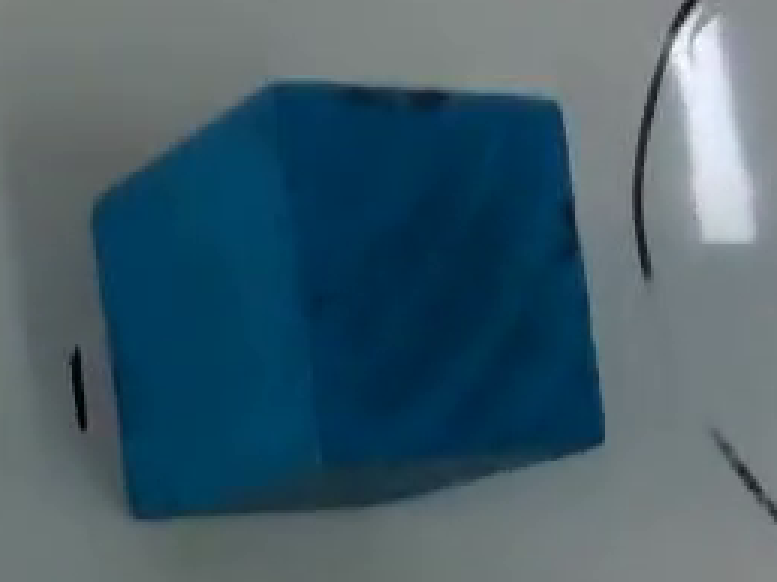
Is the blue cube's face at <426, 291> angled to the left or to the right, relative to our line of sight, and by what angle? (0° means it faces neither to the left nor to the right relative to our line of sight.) To the right by 37 deg
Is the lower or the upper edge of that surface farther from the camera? The upper edge
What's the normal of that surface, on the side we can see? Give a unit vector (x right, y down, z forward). (0.56, -0.28, -0.78)
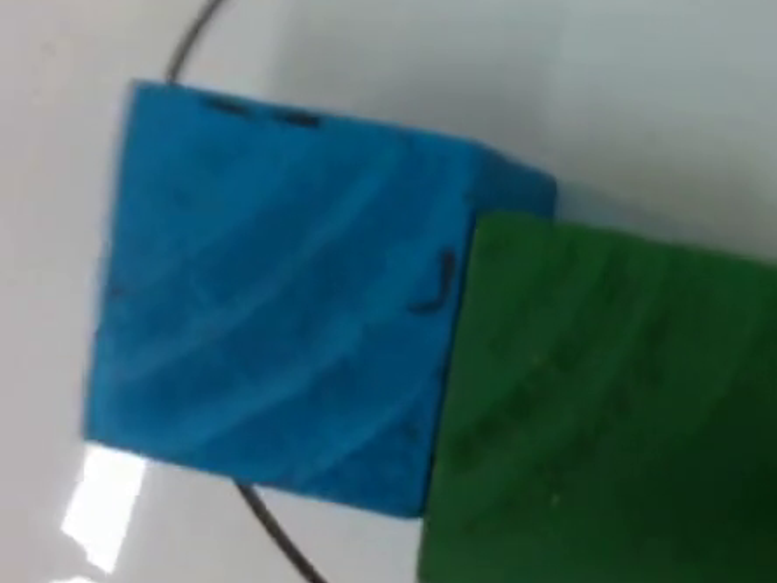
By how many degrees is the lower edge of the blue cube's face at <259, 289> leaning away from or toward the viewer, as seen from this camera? 0 deg
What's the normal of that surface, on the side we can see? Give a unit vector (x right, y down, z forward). (-0.33, 0.01, -0.94)
